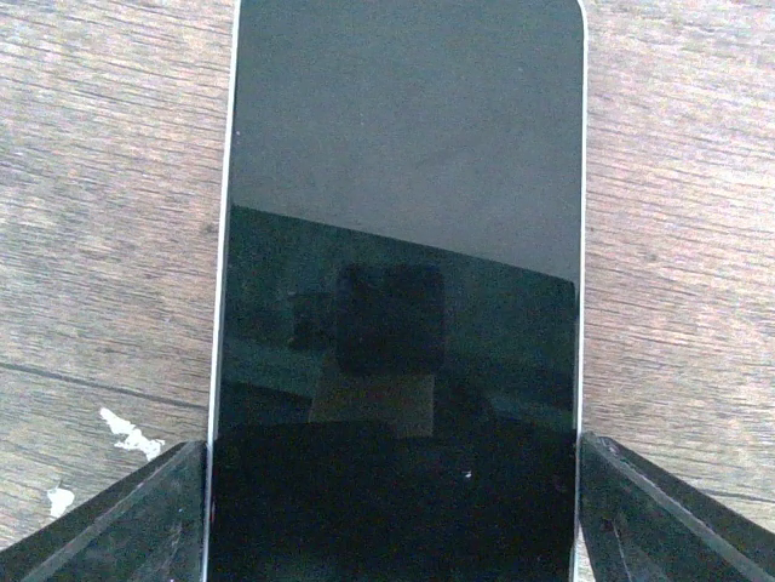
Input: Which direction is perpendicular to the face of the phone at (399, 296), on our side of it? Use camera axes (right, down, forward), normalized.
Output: (0.05, -0.06, -1.00)
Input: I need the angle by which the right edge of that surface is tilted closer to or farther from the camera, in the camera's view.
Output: 4 deg farther
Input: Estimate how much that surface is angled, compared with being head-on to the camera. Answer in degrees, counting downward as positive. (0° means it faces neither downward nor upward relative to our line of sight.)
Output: -3
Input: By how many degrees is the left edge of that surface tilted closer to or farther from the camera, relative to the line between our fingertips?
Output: 4 deg closer
